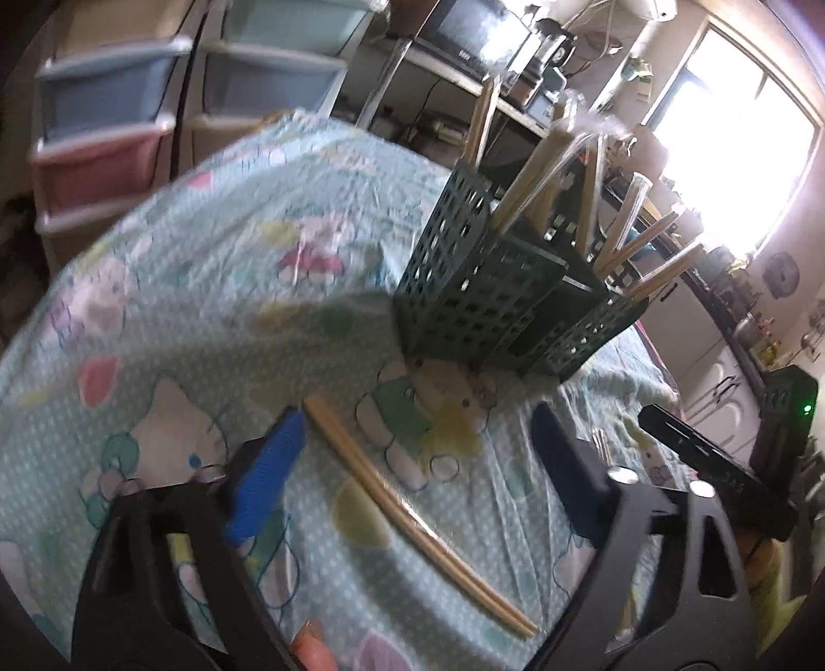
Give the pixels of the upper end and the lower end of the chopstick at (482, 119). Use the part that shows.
(495, 74) and (469, 165)

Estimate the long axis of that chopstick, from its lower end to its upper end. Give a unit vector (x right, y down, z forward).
[0.27, -0.90, -0.35]

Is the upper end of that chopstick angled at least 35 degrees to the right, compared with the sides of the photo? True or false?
False.

